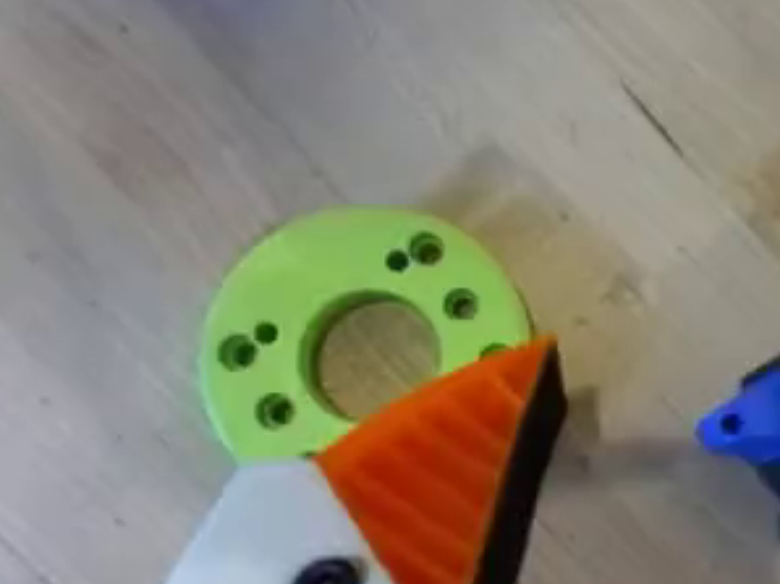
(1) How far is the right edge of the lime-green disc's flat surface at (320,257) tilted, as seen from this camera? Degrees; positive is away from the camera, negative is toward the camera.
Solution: -11
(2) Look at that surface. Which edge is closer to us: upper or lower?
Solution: lower
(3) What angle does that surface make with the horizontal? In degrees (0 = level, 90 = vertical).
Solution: 0°
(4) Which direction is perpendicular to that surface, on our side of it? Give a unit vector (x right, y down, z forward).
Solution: [-0.13, -0.15, -0.98]
